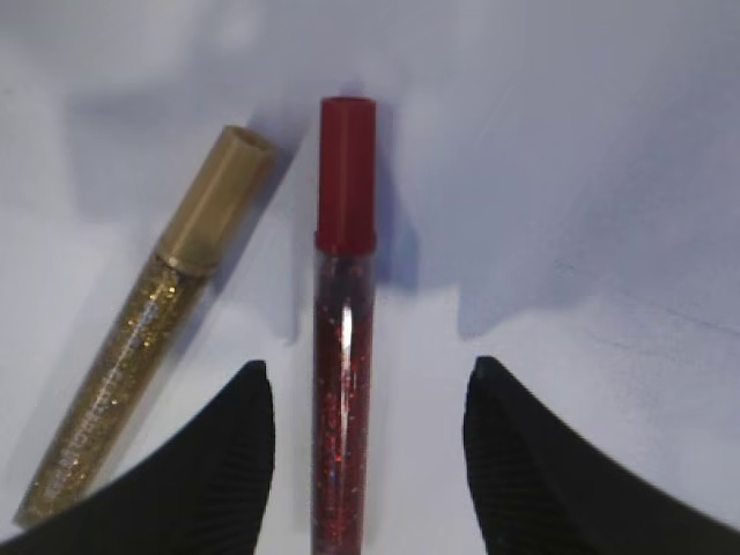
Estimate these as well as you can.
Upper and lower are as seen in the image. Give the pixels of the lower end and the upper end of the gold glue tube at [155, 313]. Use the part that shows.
[35, 531] and [255, 133]
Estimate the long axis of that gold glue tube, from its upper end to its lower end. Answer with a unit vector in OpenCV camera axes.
[-0.53, 0.77, 0.34]
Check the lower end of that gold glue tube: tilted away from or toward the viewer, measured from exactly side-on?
away from the viewer
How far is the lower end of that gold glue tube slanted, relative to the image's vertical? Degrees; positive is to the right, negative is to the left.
-29
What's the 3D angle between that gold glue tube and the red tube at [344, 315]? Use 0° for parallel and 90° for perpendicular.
30 deg
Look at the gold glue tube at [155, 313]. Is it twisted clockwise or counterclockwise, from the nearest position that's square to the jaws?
clockwise
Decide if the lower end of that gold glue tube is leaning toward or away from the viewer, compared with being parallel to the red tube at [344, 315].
away from the viewer
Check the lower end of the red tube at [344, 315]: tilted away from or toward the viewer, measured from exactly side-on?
away from the viewer
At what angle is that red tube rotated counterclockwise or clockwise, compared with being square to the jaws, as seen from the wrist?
clockwise by 2 deg
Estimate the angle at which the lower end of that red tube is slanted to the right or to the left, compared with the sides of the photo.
to the left by 1 deg
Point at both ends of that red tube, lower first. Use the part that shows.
[339, 554] and [349, 98]
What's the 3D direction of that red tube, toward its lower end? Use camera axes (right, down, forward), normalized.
[-0.03, 0.93, 0.37]
